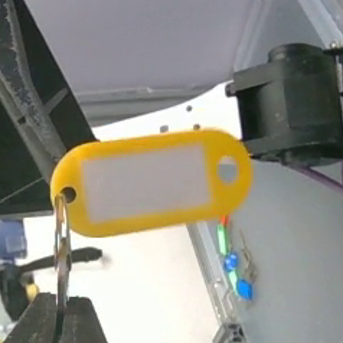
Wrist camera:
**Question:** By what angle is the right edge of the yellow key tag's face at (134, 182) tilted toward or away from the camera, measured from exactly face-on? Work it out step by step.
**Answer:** Normal (right, down, forward): (0.15, -0.03, -0.99)
Result: away from the camera by 5°

